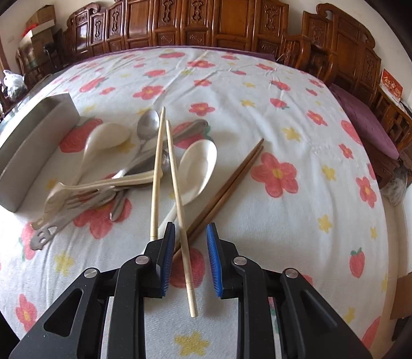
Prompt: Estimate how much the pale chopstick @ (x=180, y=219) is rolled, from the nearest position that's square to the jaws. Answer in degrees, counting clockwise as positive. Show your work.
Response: Ends: upper (x=168, y=120); lower (x=196, y=317)
Axis, lower to upper (right, down, forward): [-0.19, -0.86, 0.46]
Fingers: [-0.09, -0.22, 0.97]
Result: -12

